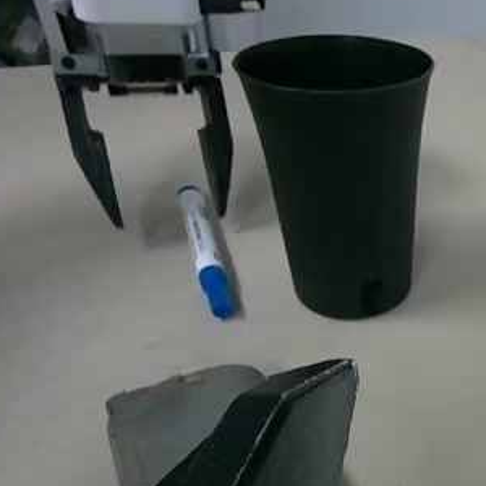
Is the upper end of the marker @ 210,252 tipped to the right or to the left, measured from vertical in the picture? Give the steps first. Ends: upper 190,184; lower 229,318
Result: to the left
